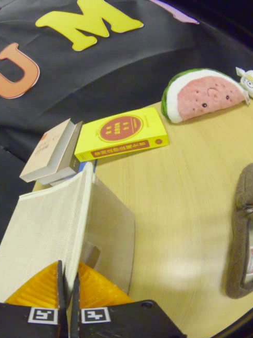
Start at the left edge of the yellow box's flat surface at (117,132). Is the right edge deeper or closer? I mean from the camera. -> closer
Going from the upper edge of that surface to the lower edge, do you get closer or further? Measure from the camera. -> closer
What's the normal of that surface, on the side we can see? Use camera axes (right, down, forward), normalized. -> [-0.27, -0.61, -0.74]
